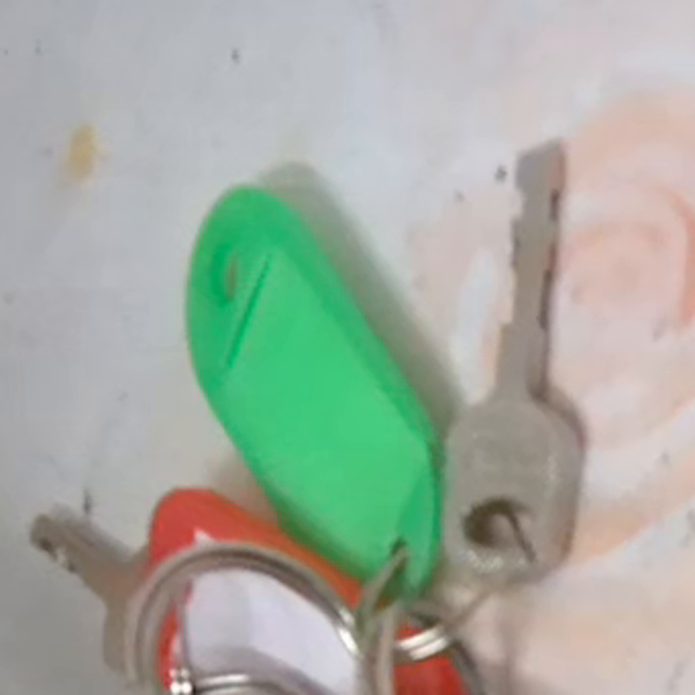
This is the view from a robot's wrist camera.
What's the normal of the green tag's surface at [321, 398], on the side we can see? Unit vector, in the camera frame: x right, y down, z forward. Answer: (-0.79, -0.20, -0.58)
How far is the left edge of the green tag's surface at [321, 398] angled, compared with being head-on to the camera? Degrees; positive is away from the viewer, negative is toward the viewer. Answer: 55
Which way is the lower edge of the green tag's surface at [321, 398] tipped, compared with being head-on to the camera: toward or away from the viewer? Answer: toward the viewer
